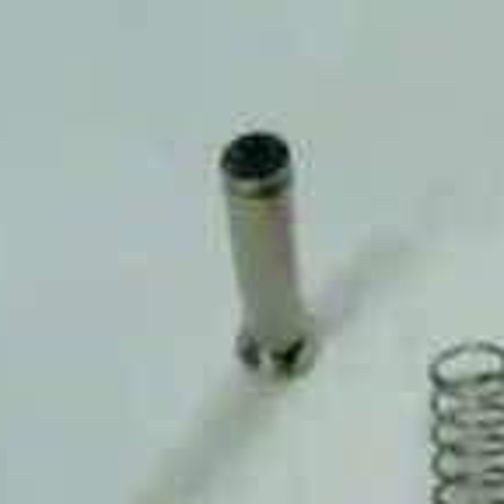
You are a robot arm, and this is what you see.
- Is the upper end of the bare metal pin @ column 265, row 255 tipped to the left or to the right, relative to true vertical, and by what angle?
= right by 1 degree
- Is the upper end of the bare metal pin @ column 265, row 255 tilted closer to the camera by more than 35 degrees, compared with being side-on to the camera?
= yes
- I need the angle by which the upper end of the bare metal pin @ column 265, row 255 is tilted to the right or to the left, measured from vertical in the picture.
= left by 5 degrees
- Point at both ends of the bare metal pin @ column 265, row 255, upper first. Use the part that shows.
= column 256, row 133 and column 278, row 377
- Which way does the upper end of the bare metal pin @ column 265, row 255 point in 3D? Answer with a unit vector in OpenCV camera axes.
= x=-0.06, y=-0.60, z=-0.80
